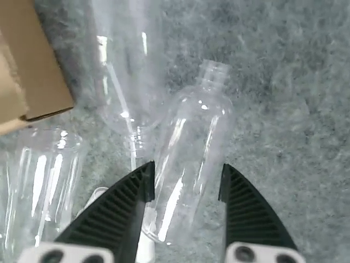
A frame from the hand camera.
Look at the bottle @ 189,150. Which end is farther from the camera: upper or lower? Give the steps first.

Ends: upper 216,62; lower 161,243
Axis, lower to upper (right, down, forward): x=0.27, y=-0.93, z=-0.24
Result: The lower end

